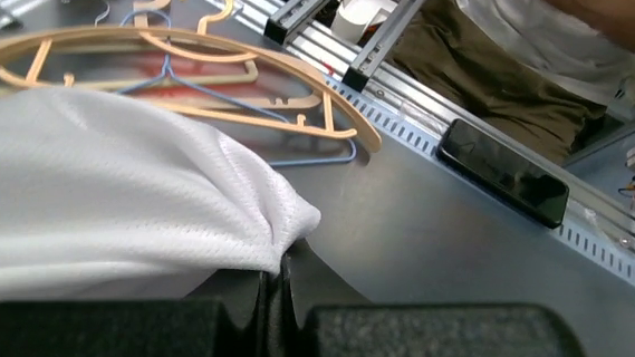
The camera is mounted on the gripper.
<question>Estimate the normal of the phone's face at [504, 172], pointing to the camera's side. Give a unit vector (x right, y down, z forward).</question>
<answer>(0.28, -0.57, -0.78)</answer>
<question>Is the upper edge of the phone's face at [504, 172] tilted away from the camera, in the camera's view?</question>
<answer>Yes.</answer>
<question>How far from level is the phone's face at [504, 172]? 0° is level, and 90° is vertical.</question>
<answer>3°.</answer>
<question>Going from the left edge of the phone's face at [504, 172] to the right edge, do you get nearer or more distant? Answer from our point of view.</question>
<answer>More distant.</answer>
